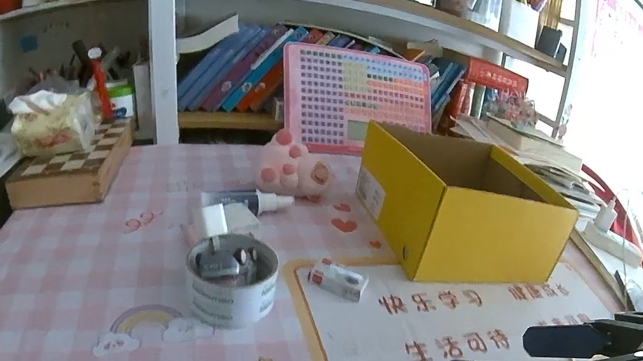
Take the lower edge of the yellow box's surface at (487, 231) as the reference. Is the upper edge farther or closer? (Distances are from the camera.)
closer
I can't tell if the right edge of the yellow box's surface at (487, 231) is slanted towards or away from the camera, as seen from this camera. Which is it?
away
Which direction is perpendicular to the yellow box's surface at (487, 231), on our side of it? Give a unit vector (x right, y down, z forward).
[0.24, 0.43, -0.87]
